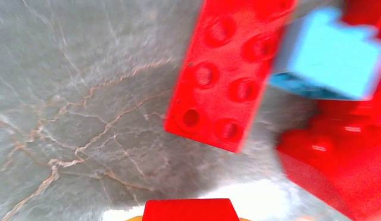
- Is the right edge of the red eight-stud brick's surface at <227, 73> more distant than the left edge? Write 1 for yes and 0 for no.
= 1
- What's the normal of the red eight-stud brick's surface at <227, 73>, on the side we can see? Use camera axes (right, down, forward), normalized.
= (0.13, 0.11, -0.98)
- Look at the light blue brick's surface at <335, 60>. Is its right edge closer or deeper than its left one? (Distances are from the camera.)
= deeper
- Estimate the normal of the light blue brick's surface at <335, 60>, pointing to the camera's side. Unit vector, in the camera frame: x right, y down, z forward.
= (0.15, 0.09, -0.98)
